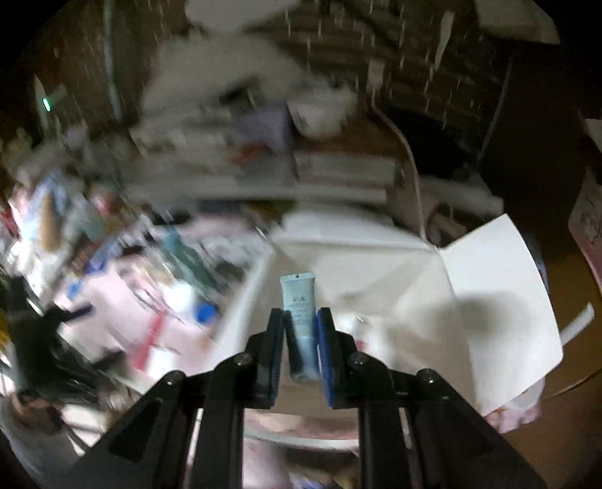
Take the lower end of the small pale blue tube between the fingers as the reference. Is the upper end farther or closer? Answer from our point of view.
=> farther
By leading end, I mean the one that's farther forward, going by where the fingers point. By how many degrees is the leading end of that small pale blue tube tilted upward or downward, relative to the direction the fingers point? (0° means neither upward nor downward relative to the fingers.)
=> up by 41 degrees
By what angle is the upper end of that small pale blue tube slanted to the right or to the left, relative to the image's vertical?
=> left by 3 degrees
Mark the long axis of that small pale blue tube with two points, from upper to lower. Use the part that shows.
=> (x=299, y=272) and (x=305, y=381)
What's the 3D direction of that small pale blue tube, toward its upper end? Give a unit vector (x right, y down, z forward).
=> x=-0.05, y=-0.81, z=0.59
